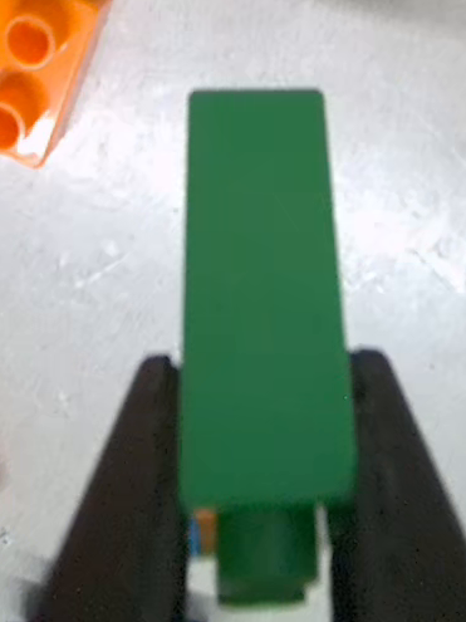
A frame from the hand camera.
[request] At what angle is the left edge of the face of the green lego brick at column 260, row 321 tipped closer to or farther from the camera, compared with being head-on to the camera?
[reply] closer to the camera by 2 degrees
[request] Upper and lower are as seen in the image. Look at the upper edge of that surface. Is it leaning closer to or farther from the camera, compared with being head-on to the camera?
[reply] farther from the camera
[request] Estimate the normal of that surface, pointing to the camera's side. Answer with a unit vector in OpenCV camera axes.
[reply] (0.00, -0.40, -0.92)
